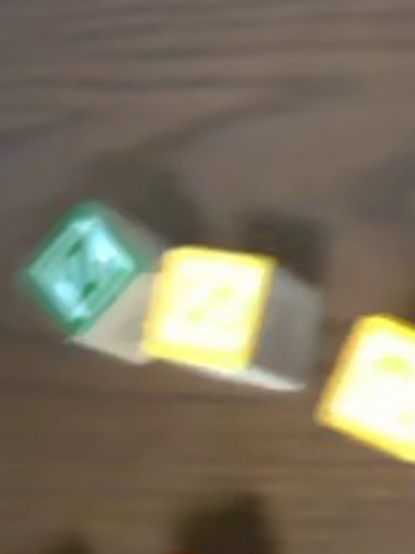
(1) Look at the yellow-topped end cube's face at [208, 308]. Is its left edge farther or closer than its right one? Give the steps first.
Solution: Normal (right, down, forward): [-0.54, -0.31, -0.78]
Result: farther
